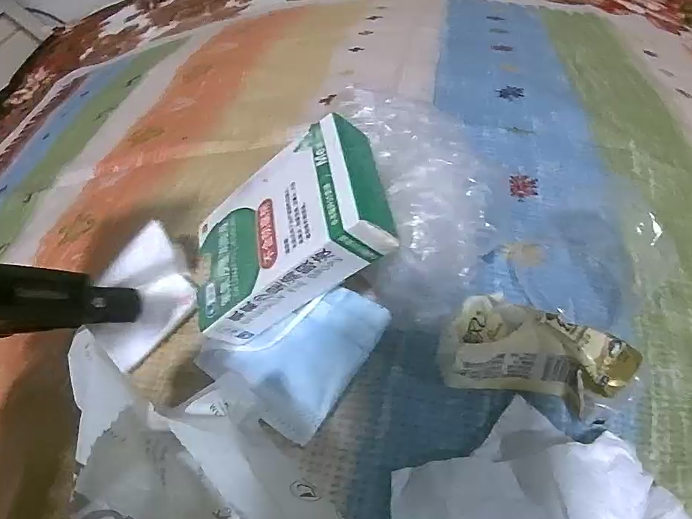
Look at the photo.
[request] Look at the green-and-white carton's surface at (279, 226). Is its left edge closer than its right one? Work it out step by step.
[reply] Normal (right, down, forward): [-0.64, -0.37, -0.68]
Result: no
